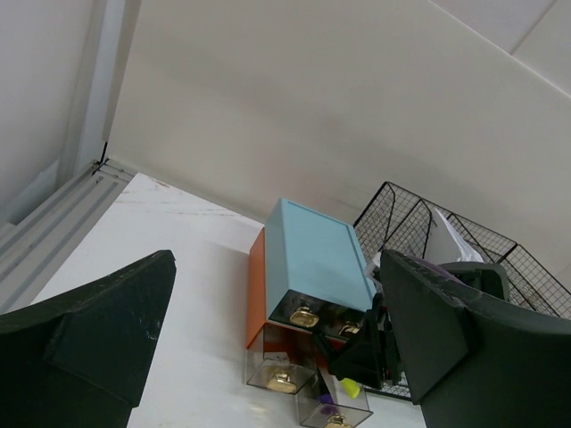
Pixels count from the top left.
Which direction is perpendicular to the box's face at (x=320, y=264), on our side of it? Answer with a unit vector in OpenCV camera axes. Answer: x=0.46, y=-0.75, z=-0.48
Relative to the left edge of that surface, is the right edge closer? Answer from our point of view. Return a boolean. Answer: false
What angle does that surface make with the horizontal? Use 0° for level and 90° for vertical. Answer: 2°
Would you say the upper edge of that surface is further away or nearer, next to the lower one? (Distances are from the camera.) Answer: further away
